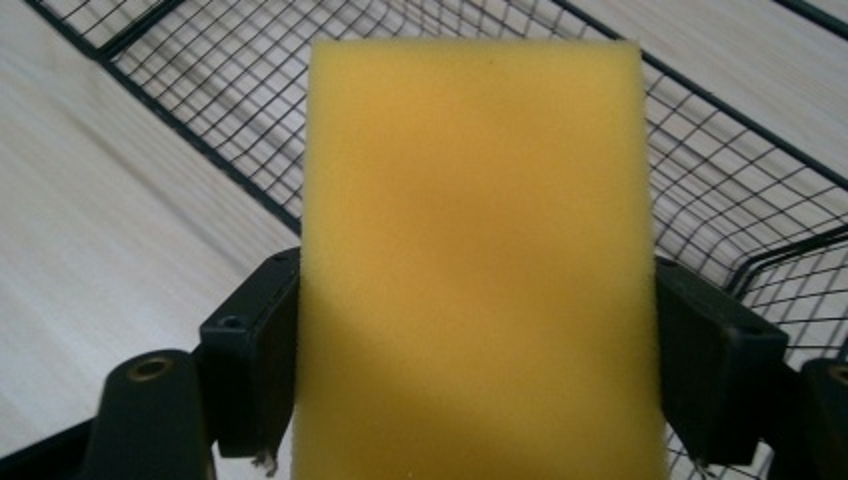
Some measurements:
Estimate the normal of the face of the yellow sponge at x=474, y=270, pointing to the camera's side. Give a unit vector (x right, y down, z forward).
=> x=0.01, y=-0.09, z=-1.00
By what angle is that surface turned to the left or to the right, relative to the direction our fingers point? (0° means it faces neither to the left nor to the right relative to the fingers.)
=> 0 degrees.
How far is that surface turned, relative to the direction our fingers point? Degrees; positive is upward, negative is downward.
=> 23
